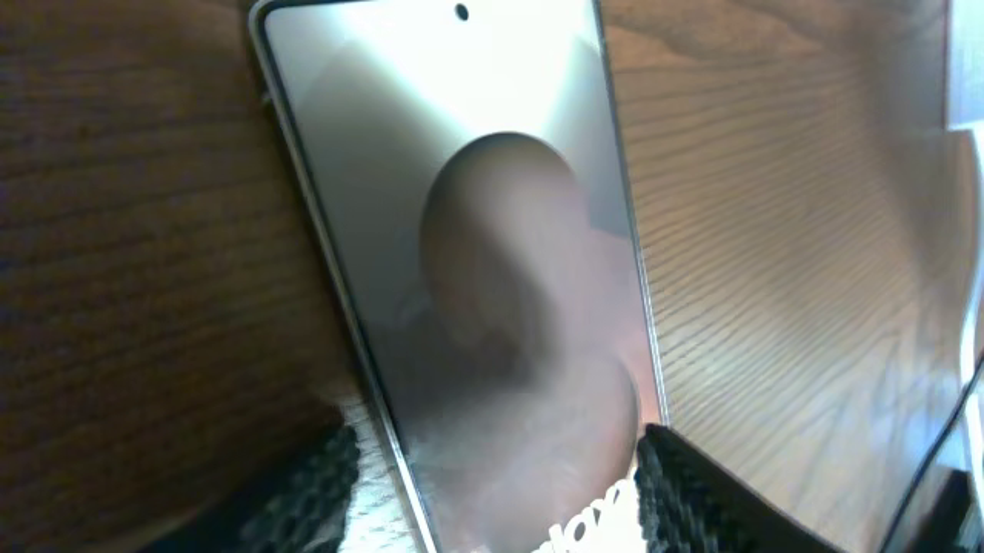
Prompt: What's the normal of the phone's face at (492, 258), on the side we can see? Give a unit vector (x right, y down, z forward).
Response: x=0.56, y=0.08, z=-0.82

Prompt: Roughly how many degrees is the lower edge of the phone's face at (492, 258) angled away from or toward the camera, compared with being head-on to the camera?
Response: 4 deg away

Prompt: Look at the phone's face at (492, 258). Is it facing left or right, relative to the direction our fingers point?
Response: right

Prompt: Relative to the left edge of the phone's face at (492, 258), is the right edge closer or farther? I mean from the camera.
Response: farther

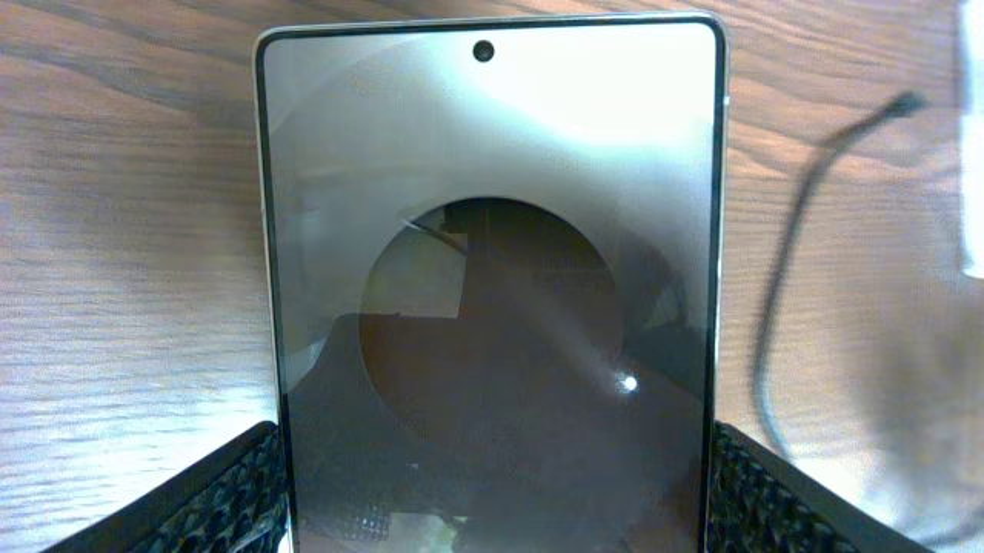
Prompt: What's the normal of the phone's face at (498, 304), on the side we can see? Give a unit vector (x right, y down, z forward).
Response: x=-0.02, y=0.14, z=-0.99

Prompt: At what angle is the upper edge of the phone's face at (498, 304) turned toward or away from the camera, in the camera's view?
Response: 11 deg toward

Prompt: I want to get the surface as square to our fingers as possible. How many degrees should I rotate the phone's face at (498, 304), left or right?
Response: turn it 1 deg right

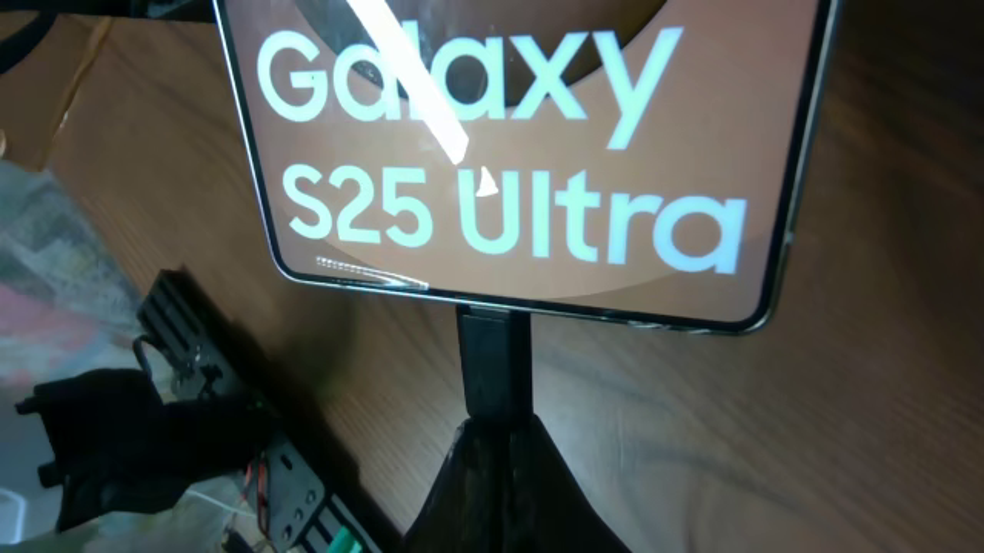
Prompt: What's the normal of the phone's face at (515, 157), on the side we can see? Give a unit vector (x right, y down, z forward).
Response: x=-0.29, y=0.37, z=-0.88

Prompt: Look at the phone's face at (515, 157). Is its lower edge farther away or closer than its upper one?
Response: farther away

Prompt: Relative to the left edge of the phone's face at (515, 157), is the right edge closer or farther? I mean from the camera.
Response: closer

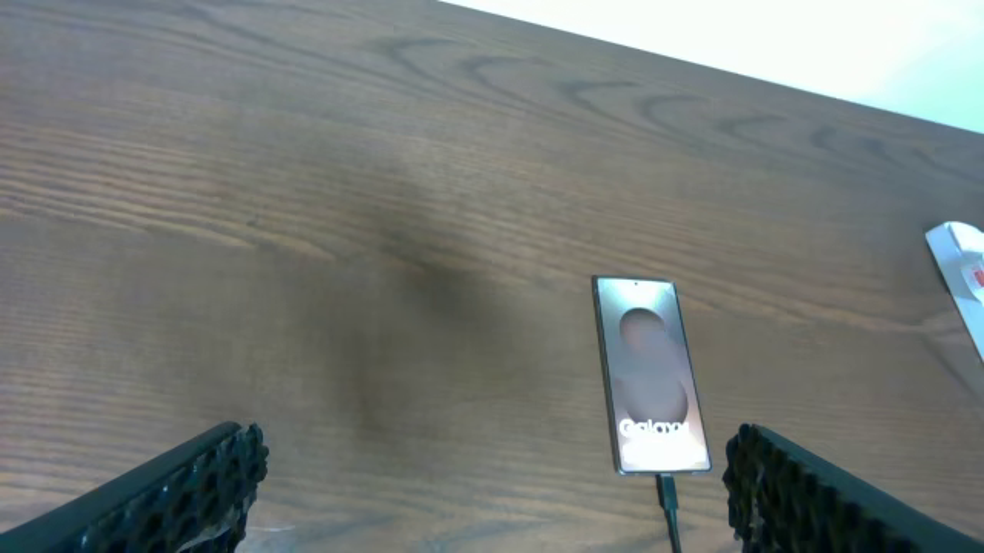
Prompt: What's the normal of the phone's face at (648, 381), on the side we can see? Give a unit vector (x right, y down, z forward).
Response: x=0.20, y=-0.43, z=-0.88

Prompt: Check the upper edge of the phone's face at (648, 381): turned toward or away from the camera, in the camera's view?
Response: away

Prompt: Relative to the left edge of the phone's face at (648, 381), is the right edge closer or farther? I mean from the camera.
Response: farther

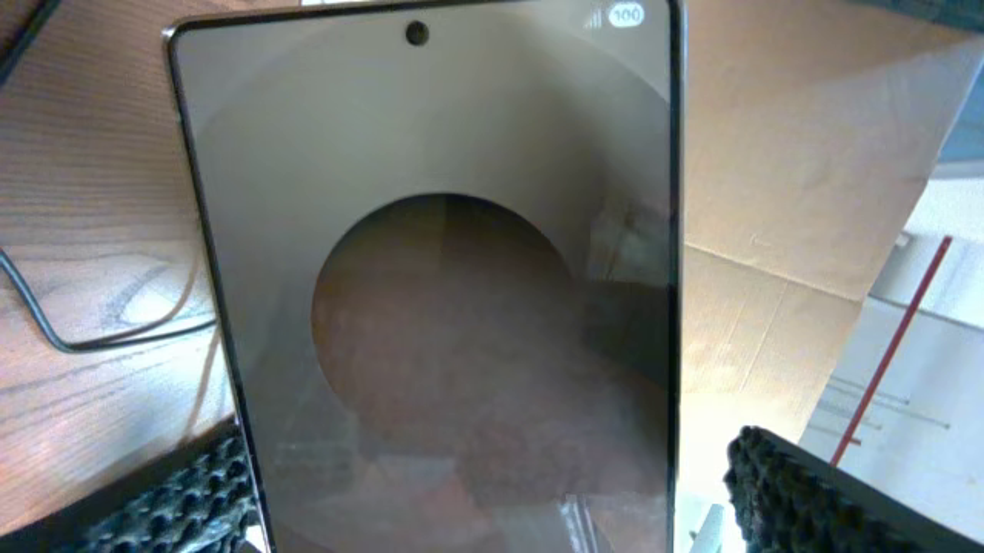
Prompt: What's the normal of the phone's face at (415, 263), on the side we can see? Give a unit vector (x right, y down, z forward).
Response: x=-0.03, y=0.24, z=-0.97

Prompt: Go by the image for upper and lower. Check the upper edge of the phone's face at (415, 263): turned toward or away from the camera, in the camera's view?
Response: toward

